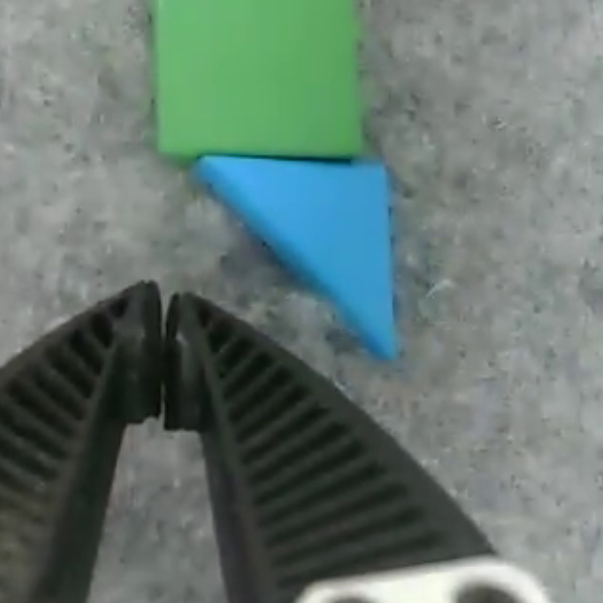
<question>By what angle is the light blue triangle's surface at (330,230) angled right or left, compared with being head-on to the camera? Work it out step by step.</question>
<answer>Normal (right, down, forward): [0.34, -0.01, -0.94]
Result: 22 degrees right</answer>
